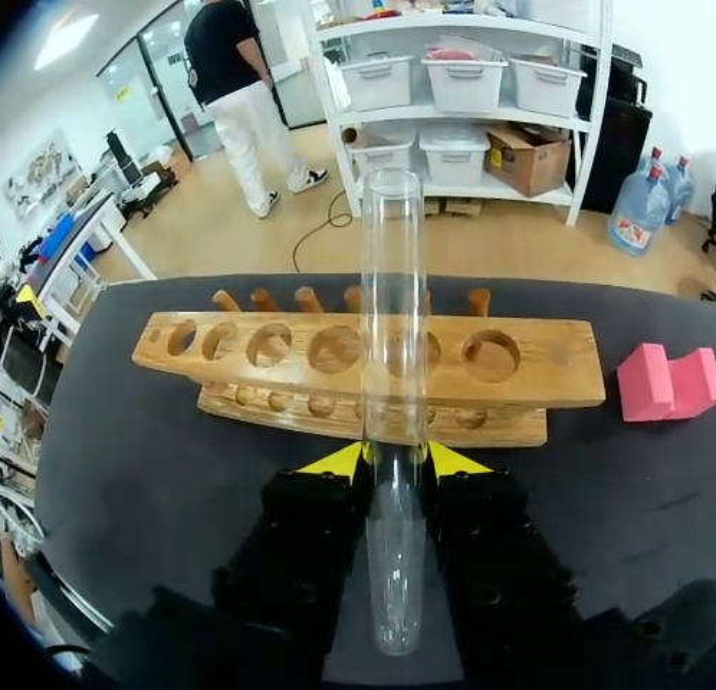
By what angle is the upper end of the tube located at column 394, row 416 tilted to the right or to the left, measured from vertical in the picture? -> 1° left.
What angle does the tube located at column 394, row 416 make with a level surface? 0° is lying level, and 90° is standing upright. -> 22°.
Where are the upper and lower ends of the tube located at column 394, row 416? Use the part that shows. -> column 390, row 170 and column 403, row 654
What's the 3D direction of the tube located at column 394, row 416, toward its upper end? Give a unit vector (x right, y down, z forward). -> (0.00, -0.99, 0.14)
